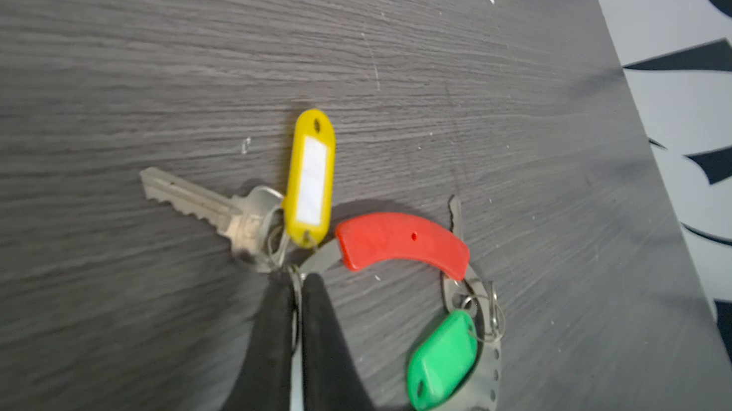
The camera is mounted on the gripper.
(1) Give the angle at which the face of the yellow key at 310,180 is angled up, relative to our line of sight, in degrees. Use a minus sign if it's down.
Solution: 6
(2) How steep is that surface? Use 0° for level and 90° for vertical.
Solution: 2 deg.
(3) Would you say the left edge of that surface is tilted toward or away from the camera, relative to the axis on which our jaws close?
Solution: Toward the camera.
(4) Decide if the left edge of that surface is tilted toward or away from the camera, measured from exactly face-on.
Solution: Toward the camera.
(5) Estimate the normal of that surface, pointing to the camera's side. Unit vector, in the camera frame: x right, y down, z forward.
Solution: x=0.73, y=-0.05, z=-0.68
